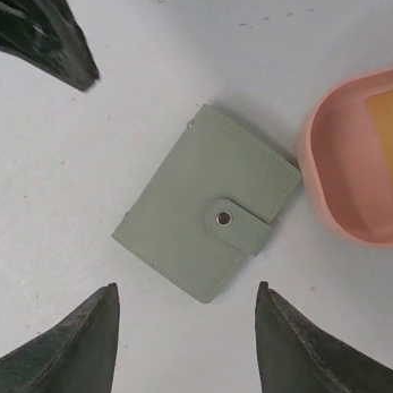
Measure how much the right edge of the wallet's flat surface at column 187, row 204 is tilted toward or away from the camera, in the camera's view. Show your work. Normal (right, down, forward): [-0.07, -0.03, -1.00]
Result: 5° toward.
